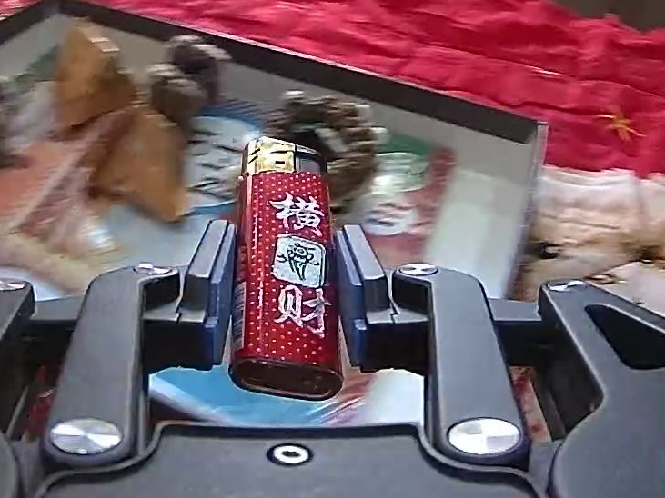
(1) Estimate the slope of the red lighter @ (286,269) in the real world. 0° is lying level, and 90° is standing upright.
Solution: 3°
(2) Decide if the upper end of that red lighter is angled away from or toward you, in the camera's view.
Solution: Away from me
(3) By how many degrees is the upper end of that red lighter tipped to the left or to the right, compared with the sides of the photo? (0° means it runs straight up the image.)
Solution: To the left by 2°
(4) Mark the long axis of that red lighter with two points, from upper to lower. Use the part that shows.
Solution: (282,136) and (289,401)
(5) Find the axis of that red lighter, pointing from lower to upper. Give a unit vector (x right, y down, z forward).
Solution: [-0.07, -0.75, 0.66]
